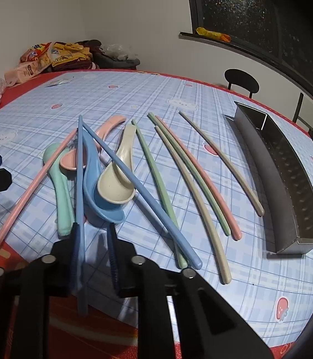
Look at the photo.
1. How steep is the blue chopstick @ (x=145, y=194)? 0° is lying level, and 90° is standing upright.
4°.
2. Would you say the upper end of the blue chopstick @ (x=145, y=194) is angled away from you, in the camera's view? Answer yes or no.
Yes.
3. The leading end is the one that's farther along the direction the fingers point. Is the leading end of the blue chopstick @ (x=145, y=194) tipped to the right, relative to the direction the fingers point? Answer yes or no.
No.
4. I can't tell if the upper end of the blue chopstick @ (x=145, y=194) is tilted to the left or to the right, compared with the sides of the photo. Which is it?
Left.
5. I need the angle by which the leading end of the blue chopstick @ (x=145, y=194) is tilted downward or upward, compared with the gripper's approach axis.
Up by 35°.
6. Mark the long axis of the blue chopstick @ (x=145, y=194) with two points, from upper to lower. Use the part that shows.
(x=83, y=123) and (x=200, y=268)
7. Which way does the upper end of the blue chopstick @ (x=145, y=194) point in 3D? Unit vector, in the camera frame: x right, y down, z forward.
[-0.63, -0.67, 0.40]
